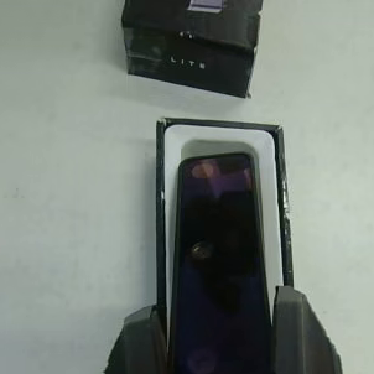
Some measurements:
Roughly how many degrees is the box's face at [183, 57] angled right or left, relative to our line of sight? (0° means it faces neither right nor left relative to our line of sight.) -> 13 deg left.
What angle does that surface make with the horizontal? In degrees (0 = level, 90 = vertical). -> 88 deg.
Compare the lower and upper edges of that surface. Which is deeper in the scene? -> The lower edge.
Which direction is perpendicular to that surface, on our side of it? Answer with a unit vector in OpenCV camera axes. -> x=-0.15, y=0.84, z=-0.53
